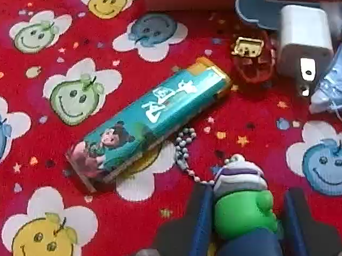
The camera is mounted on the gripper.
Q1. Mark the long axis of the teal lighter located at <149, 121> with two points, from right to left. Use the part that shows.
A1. <222, 67> and <78, 176>

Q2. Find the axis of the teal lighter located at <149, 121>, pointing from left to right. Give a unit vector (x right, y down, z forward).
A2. (0.76, -0.59, 0.28)

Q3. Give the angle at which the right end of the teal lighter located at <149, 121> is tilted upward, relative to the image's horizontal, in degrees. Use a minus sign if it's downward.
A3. 37

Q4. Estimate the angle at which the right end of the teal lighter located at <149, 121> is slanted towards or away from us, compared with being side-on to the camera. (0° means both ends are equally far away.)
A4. Away from us by 15 degrees

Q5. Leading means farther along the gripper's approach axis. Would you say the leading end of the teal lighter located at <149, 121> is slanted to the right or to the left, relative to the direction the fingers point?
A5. To the right

